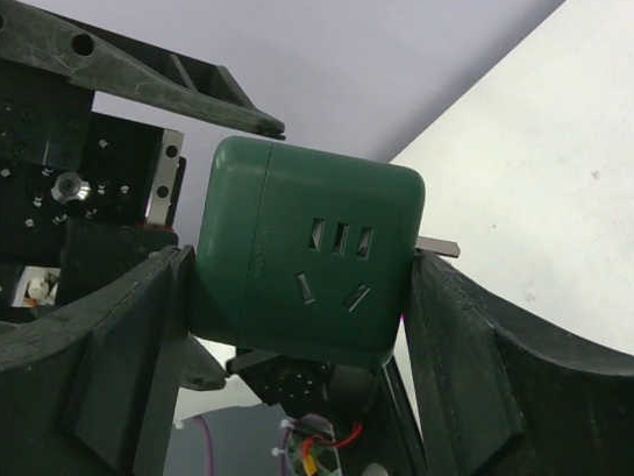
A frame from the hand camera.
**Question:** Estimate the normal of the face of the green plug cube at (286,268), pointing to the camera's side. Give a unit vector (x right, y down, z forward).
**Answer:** (0.02, 0.08, -1.00)

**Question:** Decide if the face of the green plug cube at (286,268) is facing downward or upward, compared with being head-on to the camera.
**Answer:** downward

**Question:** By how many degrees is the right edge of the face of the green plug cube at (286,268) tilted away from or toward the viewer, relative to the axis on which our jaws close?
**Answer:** 0°

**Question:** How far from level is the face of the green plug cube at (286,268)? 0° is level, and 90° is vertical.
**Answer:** 62°

